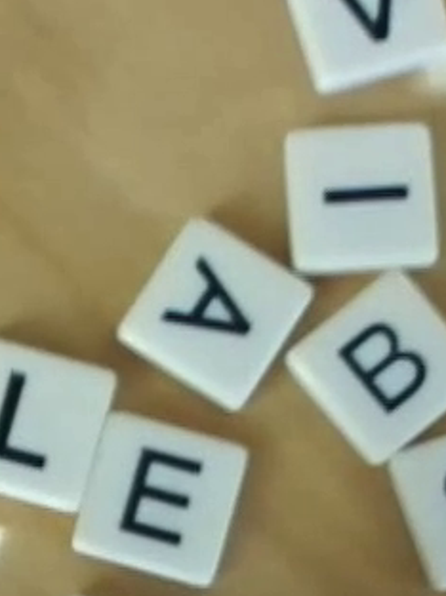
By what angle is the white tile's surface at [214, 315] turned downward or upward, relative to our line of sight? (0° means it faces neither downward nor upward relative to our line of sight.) 13° upward
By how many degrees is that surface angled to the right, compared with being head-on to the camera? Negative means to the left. 7
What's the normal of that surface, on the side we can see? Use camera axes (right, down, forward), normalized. (0.12, -0.24, -0.96)
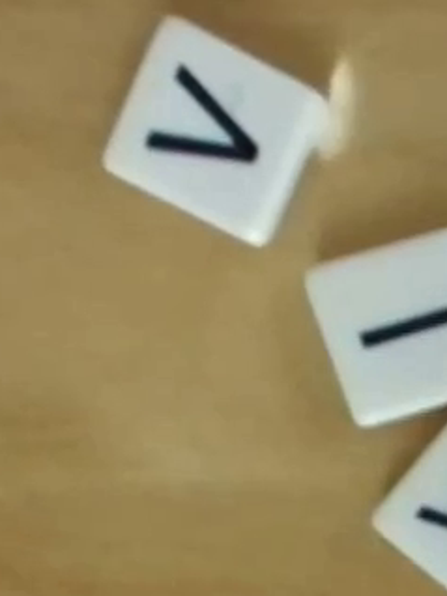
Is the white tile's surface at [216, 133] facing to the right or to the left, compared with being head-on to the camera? To the left
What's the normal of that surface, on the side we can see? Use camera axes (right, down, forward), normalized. (-0.34, -0.09, -0.94)
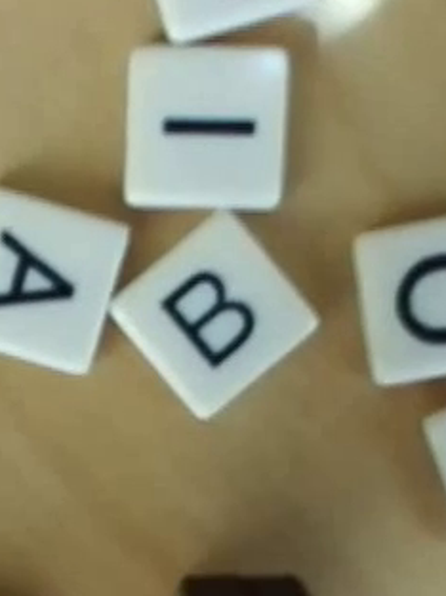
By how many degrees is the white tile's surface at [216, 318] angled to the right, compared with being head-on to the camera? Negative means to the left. 6
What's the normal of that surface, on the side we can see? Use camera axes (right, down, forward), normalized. (0.11, 0.00, -0.99)
